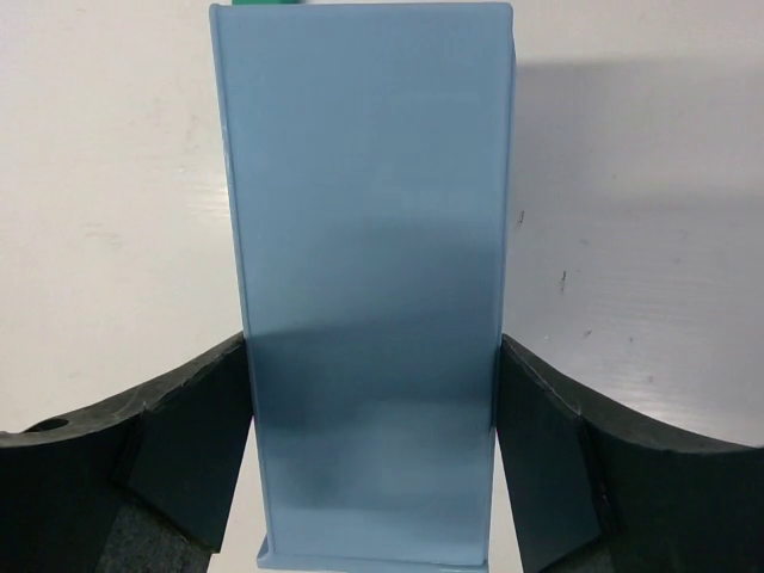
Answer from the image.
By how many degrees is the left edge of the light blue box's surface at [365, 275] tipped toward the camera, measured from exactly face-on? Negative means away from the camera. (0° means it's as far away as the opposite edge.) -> -7
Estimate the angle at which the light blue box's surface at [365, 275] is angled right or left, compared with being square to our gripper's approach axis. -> left by 4 degrees
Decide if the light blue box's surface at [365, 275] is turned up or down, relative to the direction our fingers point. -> up
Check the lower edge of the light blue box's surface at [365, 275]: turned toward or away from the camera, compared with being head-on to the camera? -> away from the camera
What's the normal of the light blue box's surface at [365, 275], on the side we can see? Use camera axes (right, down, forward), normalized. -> (-0.08, 0.30, -0.95)
